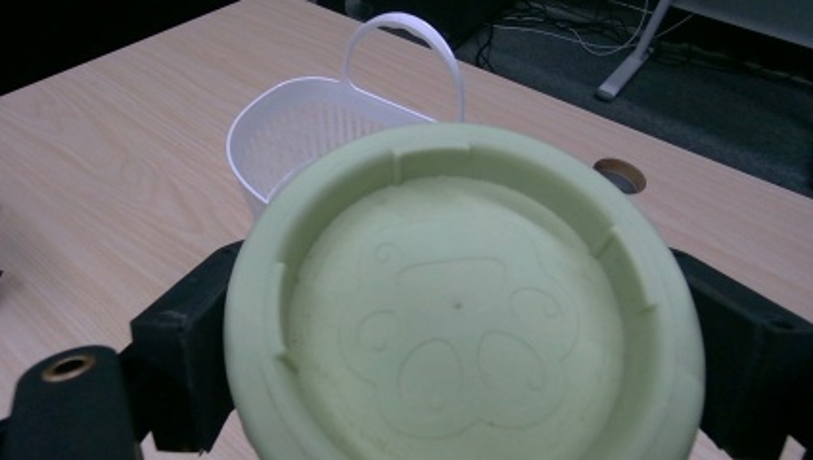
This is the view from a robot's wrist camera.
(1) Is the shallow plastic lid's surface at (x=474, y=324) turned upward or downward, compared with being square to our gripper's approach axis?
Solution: upward
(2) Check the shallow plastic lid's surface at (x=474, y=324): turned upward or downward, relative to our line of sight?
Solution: upward
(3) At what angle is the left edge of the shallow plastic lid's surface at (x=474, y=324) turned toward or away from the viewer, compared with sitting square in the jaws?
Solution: toward the viewer by 1 degree
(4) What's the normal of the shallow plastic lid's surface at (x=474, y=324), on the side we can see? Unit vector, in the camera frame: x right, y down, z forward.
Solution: x=0.03, y=-0.45, z=-0.89
